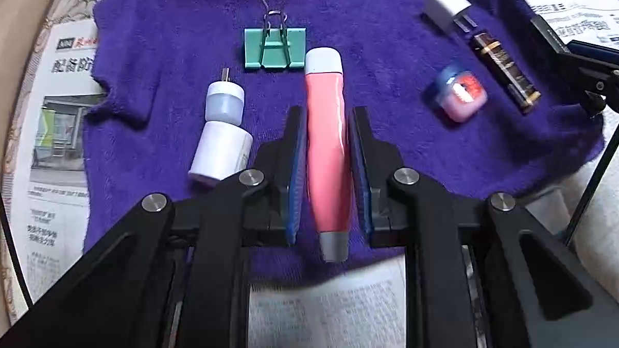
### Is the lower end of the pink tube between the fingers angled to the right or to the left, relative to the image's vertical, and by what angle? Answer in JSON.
{"direction": "right", "degrees": 4}

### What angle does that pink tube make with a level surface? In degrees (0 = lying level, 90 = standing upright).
7 degrees

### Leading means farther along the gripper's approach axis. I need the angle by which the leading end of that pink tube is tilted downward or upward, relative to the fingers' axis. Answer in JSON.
{"direction": "up", "degrees": 42}

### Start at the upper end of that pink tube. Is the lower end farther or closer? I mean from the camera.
closer

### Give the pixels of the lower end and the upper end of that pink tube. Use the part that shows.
(336, 262) and (322, 47)

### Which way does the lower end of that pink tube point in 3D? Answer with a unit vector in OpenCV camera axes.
x=0.04, y=0.99, z=-0.15

